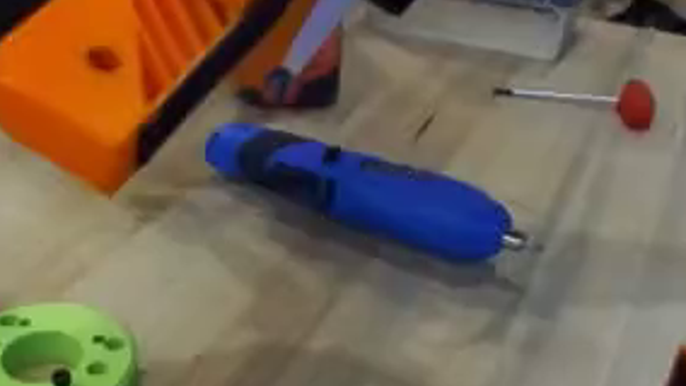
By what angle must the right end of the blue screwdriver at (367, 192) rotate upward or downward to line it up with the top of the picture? turn it up by 19°
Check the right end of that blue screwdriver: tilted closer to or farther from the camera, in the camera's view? closer
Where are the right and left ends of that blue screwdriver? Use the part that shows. (529, 246) and (208, 138)
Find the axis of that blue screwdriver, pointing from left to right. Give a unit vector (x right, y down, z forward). x=0.85, y=0.30, z=-0.43
